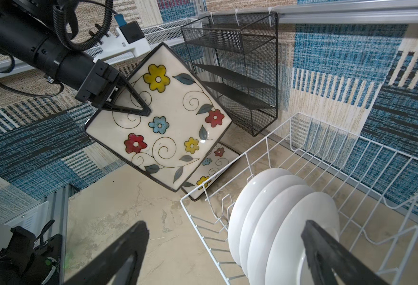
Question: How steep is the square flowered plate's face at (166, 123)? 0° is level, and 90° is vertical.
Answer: 70°.

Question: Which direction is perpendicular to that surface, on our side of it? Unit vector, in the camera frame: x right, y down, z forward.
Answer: (0.34, 0.21, -0.92)

